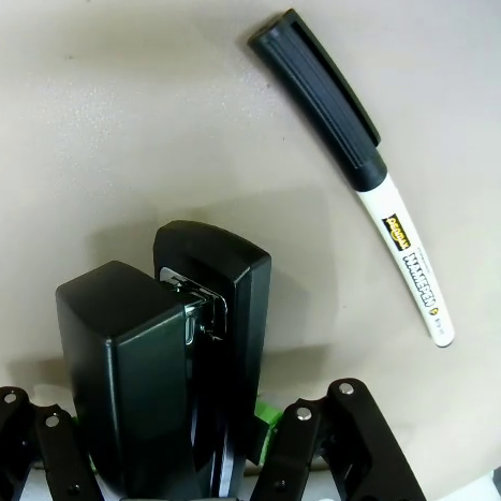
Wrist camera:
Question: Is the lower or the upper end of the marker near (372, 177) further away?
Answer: lower

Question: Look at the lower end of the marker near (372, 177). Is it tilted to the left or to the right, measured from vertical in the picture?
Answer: right

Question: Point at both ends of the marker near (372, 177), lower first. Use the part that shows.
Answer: (444, 347) and (270, 23)

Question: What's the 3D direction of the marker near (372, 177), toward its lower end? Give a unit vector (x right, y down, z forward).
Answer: x=0.56, y=0.63, z=0.53

